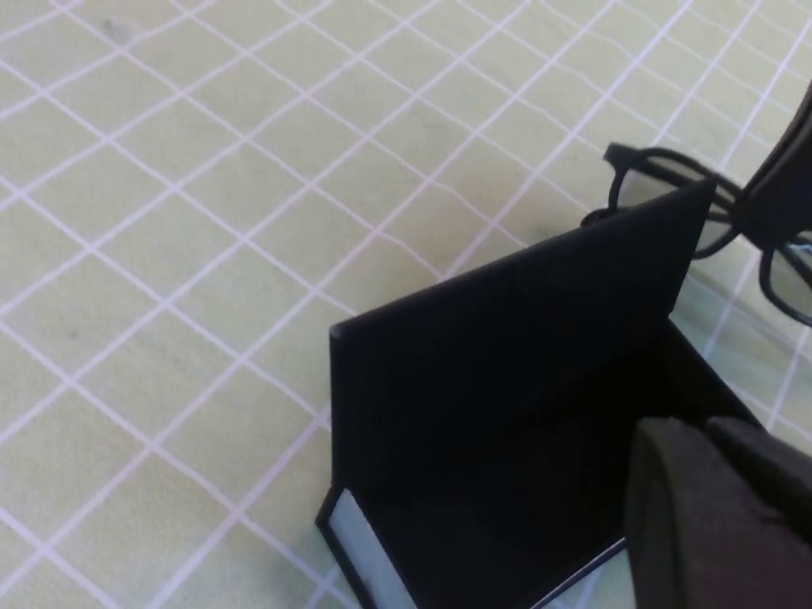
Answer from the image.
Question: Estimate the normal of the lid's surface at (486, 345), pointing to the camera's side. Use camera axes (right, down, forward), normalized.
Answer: (0.57, 0.54, -0.61)

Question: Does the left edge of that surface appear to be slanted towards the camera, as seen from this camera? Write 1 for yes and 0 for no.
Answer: 1

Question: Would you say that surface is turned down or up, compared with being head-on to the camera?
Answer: down

